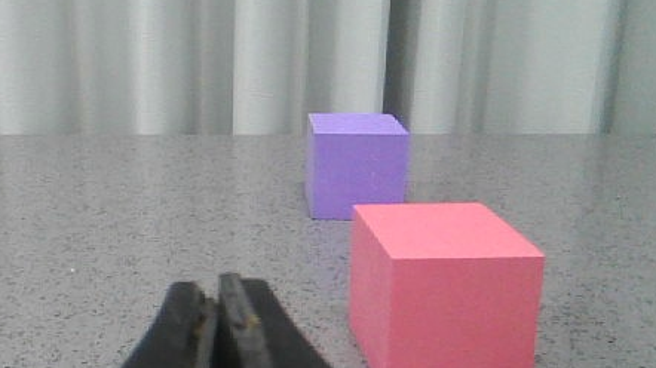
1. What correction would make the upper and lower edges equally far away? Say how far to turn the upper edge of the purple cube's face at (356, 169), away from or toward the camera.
turn it 18 degrees away from the camera
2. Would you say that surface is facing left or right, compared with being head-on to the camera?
right
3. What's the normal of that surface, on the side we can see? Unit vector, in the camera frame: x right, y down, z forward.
(0.11, 0.33, -0.94)
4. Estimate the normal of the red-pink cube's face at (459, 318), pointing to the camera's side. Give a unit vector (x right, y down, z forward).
(0.18, 0.33, -0.93)
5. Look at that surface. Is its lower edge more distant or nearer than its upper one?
more distant
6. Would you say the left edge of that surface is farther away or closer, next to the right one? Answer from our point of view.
closer
